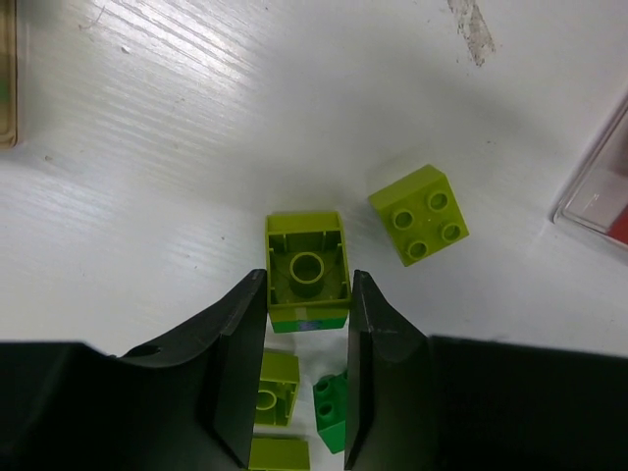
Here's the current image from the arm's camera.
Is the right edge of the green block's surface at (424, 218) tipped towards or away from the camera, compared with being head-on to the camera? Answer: away from the camera
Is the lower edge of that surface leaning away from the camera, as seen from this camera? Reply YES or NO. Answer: YES
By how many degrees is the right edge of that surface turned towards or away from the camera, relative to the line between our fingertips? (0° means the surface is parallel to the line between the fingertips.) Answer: 5 degrees away from the camera
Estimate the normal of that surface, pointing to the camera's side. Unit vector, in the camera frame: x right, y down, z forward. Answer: (0.09, 0.36, -0.93)
